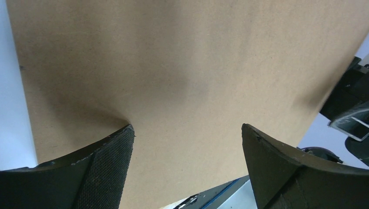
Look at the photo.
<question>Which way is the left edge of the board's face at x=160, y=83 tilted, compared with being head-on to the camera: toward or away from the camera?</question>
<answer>toward</answer>
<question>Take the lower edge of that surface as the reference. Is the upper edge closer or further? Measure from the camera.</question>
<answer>closer</answer>
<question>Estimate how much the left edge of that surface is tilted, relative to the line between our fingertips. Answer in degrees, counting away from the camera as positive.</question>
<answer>-30</answer>
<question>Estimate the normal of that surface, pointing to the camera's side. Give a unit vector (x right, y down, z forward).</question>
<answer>x=0.48, y=0.50, z=-0.72</answer>
